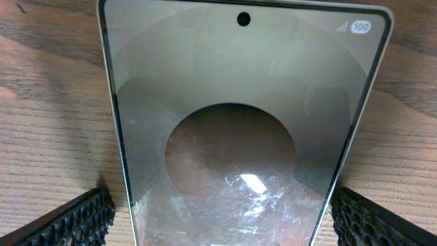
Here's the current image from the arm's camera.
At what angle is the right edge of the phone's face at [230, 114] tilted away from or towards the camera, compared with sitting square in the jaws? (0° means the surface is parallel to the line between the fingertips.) 0°
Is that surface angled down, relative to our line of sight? yep
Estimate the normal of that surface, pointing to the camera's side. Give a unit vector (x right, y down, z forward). (-0.01, 0.43, -0.90)
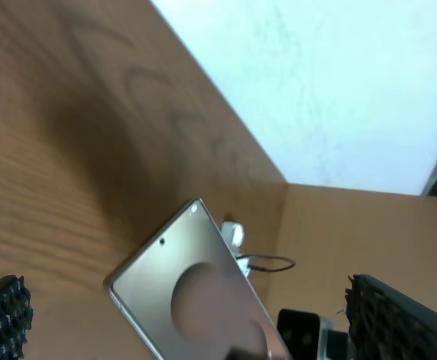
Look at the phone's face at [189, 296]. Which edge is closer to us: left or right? left
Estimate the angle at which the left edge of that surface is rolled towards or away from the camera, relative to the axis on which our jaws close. 40° towards
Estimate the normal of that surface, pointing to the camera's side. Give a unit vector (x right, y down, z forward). (0.72, -0.14, -0.68)
